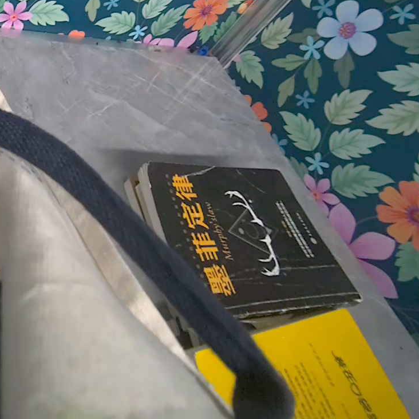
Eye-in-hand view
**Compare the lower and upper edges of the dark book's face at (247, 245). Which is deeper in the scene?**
Upper

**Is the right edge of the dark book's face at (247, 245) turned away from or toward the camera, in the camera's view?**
Away

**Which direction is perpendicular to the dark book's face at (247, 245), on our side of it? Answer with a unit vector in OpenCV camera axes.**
[0.57, -0.42, -0.71]

